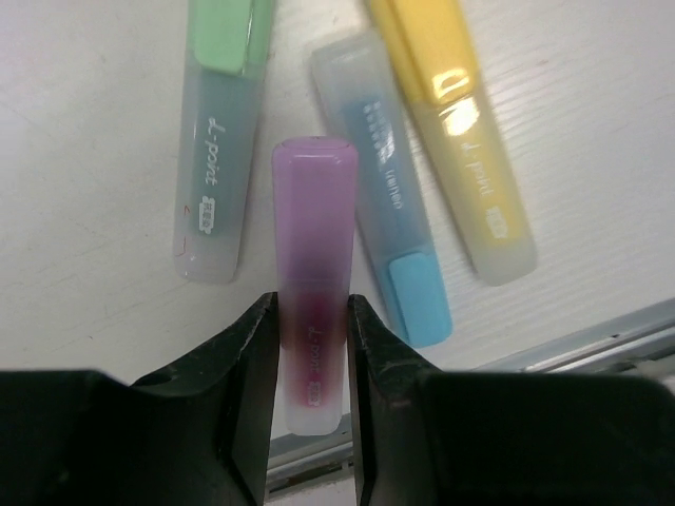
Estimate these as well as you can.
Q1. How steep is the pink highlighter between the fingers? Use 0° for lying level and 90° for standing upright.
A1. 2 degrees.

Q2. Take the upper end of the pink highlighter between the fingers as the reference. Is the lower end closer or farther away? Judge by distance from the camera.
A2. Farther away.

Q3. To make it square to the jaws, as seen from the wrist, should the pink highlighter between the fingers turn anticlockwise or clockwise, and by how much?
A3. Turn it anticlockwise by 1 degree.

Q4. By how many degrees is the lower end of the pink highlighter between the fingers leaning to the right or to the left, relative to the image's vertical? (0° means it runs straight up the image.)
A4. 0 degrees.

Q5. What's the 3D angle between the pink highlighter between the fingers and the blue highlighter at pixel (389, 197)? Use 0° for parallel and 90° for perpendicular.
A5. 19 degrees.

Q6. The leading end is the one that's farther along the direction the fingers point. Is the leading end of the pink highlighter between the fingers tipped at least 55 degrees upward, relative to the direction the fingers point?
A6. Yes.

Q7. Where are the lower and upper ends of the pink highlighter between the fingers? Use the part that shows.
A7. (313, 435) and (314, 137)

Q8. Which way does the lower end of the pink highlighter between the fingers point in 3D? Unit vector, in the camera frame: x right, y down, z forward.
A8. (-0.03, 0.89, 0.45)

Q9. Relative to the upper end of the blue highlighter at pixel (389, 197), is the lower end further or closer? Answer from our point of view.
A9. Further.

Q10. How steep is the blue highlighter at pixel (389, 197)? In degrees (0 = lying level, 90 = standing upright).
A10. 4 degrees.

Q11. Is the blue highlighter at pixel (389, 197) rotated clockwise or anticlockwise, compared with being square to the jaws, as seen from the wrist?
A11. Anticlockwise.

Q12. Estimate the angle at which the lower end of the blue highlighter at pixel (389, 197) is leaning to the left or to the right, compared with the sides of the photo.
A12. Right by 15 degrees.

